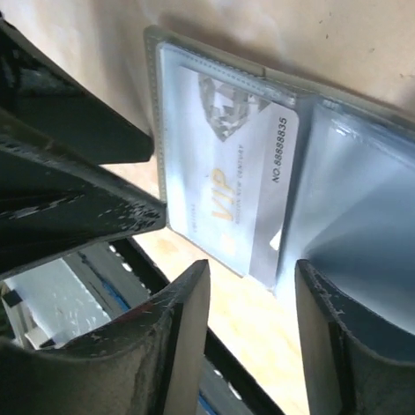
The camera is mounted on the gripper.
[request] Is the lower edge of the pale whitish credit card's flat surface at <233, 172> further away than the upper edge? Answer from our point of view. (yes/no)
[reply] Yes
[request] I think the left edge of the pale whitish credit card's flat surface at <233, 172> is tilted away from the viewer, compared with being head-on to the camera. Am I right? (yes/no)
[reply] Yes
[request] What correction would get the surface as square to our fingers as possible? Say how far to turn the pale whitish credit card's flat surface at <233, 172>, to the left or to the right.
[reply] Turn it to the right by 36 deg
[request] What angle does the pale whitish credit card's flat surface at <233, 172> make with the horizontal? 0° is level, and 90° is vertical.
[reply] 3 deg
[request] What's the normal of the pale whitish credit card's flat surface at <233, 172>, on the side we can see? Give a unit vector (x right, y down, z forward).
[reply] [-0.67, 0.47, -0.57]
